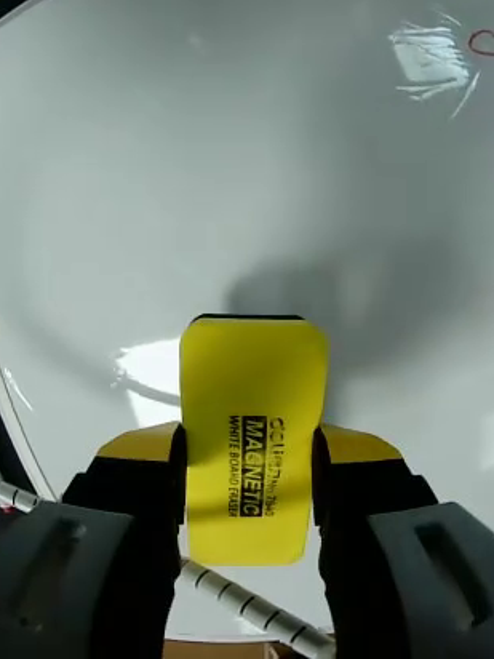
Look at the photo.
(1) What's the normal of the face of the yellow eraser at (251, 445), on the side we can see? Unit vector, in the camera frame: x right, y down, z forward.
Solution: [0.01, 0.12, -0.99]
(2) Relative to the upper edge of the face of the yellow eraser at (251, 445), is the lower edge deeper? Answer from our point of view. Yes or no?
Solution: Yes
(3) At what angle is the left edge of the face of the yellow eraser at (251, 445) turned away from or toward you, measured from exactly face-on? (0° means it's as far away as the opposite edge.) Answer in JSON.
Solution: {"direction": "toward", "degrees": 1}
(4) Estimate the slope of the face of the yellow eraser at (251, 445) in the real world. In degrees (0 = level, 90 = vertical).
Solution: 6 degrees
